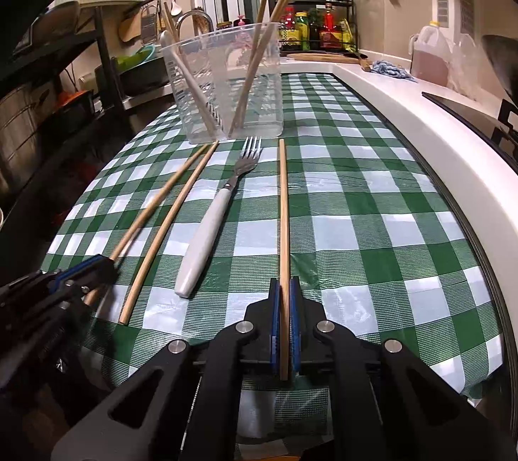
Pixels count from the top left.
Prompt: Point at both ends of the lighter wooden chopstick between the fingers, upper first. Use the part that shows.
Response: (283, 138) and (285, 380)

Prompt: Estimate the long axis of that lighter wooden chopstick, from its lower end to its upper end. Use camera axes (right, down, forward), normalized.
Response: (0.07, -0.74, 0.67)

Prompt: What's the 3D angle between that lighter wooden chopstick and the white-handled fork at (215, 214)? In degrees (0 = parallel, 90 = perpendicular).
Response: 9 degrees

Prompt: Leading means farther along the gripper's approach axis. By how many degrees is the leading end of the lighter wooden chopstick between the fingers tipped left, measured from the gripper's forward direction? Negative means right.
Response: 0

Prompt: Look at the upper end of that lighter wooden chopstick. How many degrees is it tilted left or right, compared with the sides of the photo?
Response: left by 1 degree

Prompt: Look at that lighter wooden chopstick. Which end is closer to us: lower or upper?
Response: lower

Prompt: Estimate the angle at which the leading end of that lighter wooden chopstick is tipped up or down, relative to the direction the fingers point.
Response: up by 33 degrees

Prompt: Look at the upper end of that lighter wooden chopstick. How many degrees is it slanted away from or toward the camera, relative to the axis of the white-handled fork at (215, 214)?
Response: 0 degrees

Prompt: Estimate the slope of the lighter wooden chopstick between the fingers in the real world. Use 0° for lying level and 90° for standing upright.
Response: 2 degrees

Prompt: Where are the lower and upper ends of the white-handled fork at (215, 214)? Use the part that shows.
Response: (178, 295) and (260, 137)

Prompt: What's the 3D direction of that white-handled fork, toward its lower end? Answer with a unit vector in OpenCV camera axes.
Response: (-0.22, 0.72, -0.66)

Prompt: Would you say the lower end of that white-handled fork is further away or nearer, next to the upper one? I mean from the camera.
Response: nearer

